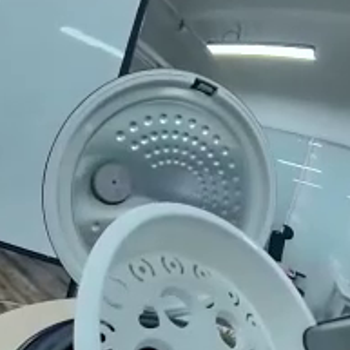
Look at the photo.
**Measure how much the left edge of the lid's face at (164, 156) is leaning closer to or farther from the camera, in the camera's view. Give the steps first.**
Normal (right, down, forward): [0.41, 0.01, -0.91]
Result: Closer by 22 degrees.

